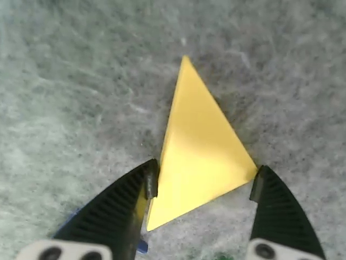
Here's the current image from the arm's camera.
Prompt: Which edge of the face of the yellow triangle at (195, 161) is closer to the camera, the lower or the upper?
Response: the upper edge

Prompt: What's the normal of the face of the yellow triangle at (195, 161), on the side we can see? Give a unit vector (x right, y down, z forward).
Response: [0.01, 0.41, -0.91]

